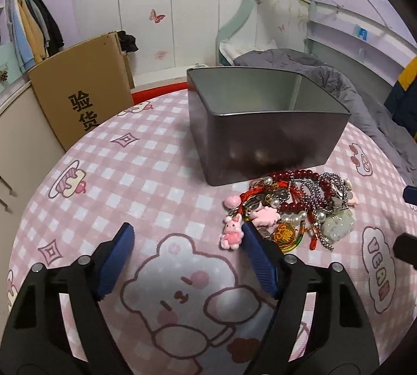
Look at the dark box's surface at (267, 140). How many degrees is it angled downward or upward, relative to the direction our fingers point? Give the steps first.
Normal (right, down, forward): [0.23, 0.80, -0.55]
Fingers: [-0.12, -0.31, 0.94]
Result: 36° down.
